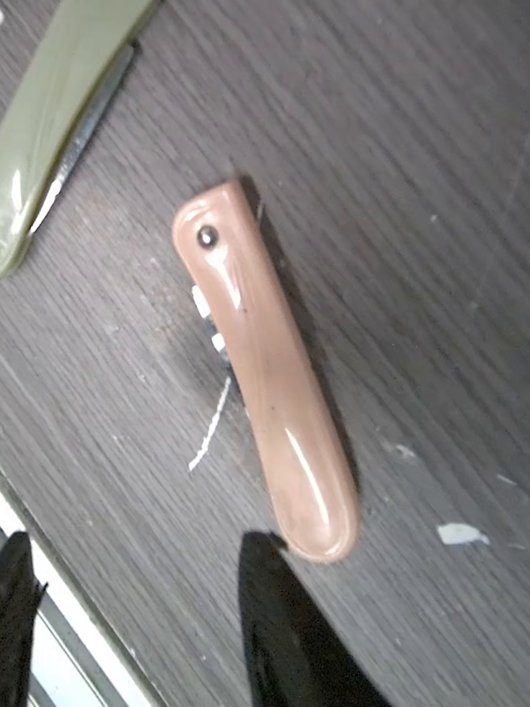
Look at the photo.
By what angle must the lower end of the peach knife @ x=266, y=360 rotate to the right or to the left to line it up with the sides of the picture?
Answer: Turn it 21° to the left
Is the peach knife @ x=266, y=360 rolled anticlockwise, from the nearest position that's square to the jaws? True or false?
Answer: True
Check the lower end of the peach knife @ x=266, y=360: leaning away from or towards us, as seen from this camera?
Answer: Away from us
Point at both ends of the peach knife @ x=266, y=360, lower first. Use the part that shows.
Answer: x=343, y=558 and x=201, y=193
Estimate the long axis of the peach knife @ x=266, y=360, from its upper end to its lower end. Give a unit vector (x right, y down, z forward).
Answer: x=0.36, y=0.91, z=0.22
